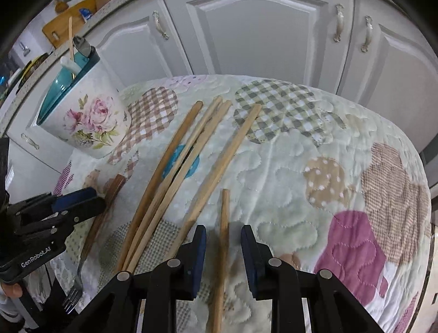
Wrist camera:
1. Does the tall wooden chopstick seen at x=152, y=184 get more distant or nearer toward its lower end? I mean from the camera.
nearer
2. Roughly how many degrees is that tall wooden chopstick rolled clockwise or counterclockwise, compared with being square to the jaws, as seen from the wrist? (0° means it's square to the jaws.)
24 degrees clockwise
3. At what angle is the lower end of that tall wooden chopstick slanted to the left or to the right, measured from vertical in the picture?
26 degrees to the left
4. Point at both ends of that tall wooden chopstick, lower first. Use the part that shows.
x=117, y=273 and x=201, y=101
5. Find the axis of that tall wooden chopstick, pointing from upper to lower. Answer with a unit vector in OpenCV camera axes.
[-0.35, 0.84, -0.42]
